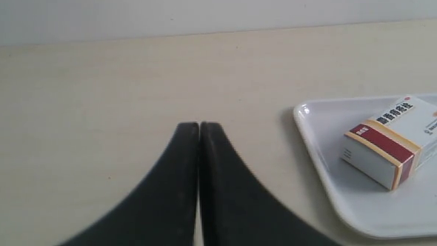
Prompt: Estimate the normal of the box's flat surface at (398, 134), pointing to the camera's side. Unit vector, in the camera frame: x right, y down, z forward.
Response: (0.01, -0.77, -0.64)

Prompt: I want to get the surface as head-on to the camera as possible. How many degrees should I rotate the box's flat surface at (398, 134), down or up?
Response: Turn it 52 degrees down.

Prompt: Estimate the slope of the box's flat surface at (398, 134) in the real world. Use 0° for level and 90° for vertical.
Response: 2 degrees.

